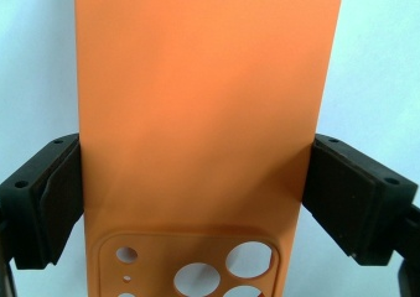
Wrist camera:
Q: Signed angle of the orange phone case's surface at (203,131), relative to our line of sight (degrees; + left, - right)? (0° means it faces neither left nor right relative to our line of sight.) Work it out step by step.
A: Normal (right, down, forward): (0.15, 0.26, -0.95)
Result: -8
